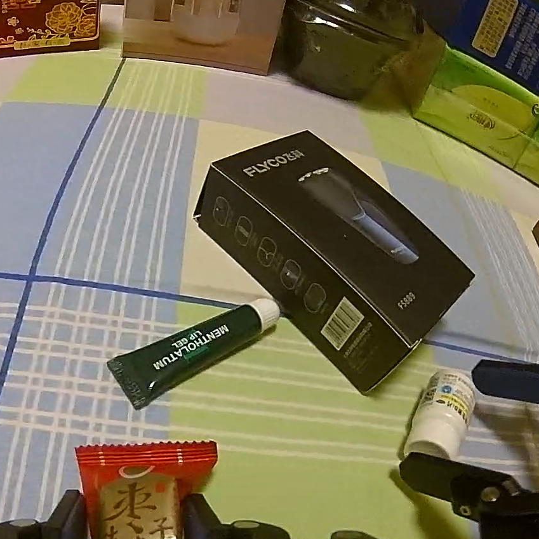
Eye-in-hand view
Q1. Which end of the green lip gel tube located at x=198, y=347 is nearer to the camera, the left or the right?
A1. left

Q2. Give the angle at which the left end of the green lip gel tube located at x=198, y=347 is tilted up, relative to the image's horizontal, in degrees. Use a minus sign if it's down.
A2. -27

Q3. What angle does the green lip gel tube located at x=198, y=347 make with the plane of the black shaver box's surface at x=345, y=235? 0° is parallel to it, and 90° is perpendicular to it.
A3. 2 deg

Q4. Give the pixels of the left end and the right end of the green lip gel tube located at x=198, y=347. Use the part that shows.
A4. x=118, y=389 and x=278, y=306

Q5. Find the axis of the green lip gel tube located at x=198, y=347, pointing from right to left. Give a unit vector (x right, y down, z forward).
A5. [-0.75, 0.35, -0.55]

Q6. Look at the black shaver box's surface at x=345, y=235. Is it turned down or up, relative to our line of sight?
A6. up

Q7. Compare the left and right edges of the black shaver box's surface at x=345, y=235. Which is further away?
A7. right

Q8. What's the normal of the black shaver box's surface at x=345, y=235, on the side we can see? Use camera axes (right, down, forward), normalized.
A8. [0.27, -0.64, -0.72]

